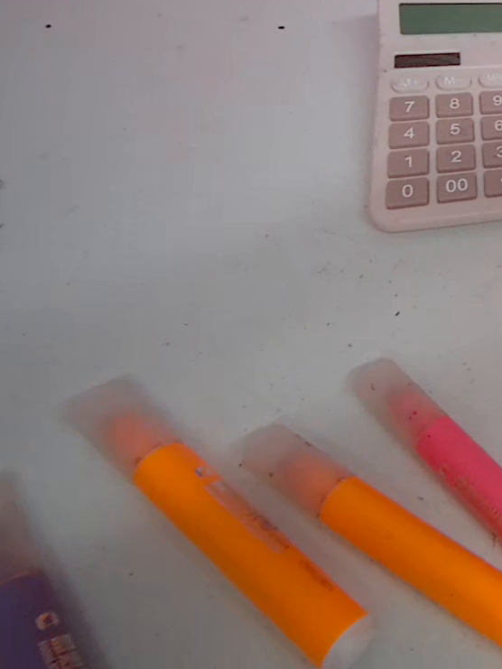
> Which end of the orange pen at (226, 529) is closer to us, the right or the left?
Right.
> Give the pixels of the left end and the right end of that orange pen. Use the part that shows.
(83, 393) and (358, 656)
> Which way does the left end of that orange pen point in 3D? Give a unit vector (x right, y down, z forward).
(-0.55, -0.56, 0.62)
